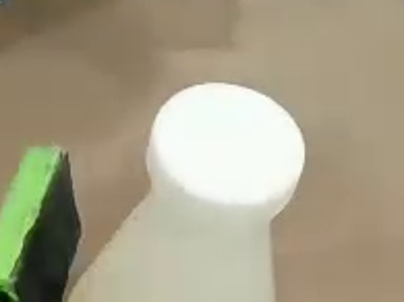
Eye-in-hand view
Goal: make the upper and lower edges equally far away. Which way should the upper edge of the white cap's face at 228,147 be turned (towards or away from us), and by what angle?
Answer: turn it 38 degrees towards us
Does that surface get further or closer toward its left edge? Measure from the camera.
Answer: closer
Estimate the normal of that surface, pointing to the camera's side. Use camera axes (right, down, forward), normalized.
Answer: [0.15, -0.61, -0.78]
